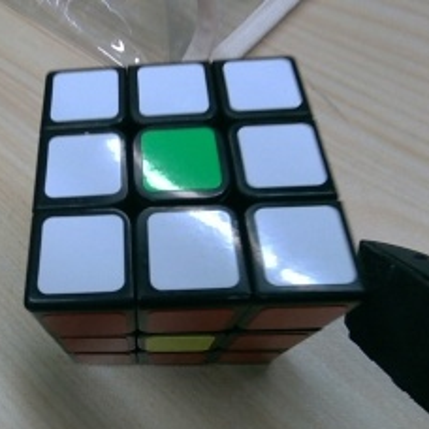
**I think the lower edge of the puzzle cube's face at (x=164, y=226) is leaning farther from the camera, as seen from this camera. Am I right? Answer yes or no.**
no

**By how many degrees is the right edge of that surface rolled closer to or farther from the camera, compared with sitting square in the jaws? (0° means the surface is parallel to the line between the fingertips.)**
4 degrees closer

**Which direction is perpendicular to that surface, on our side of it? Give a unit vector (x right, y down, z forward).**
[0.14, -0.49, -0.86]

